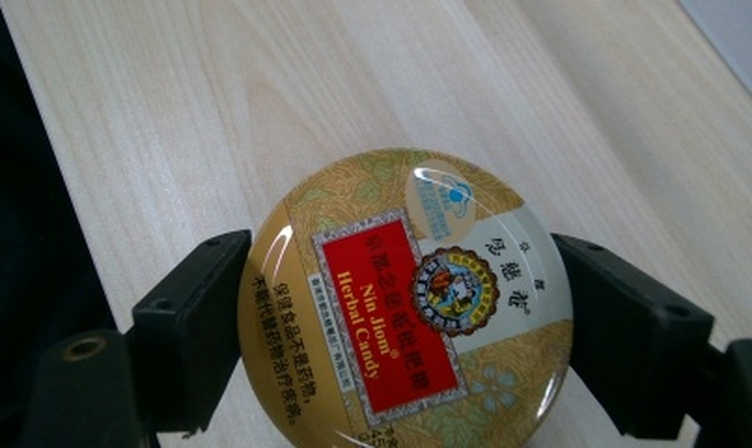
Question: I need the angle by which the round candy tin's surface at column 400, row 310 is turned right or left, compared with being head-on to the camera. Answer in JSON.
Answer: {"direction": "right", "degrees": 4}

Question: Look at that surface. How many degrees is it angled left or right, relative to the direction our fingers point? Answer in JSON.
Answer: {"direction": "left", "degrees": 3}

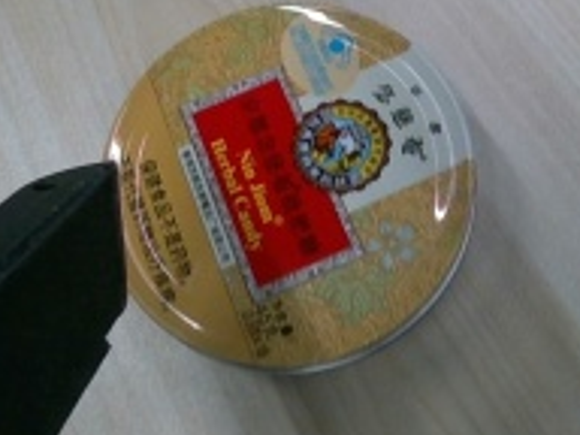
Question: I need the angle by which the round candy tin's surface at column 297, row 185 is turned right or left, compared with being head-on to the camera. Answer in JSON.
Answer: {"direction": "left", "degrees": 8}

